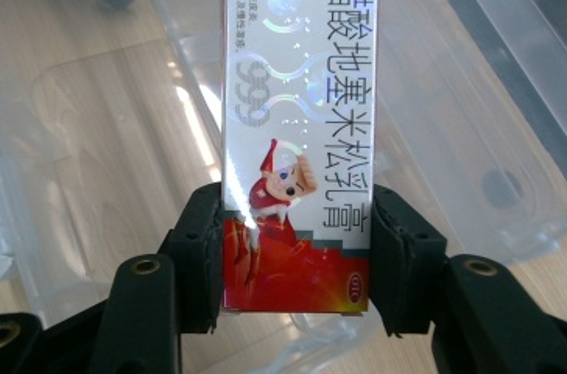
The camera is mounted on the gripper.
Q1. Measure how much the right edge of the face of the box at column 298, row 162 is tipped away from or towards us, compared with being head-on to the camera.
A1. Away from us by 6 deg

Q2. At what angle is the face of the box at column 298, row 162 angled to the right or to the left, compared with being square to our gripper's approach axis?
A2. To the left by 1 deg

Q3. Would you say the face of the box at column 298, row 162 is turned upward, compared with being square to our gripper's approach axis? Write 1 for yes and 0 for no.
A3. 1

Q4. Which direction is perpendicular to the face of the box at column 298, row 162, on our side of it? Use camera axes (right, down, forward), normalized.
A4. [0.06, 0.03, -1.00]

